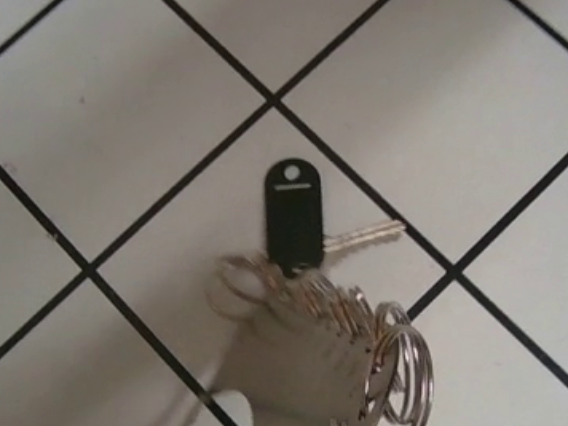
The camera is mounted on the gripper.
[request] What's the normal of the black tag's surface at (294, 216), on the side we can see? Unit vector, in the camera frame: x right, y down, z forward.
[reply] x=-0.15, y=-0.32, z=-0.93
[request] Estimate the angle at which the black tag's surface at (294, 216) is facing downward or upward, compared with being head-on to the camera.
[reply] 19° upward
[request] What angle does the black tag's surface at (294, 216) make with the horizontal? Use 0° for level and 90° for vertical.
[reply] 3°
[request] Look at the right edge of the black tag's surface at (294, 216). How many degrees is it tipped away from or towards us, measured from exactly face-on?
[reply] 8° towards us
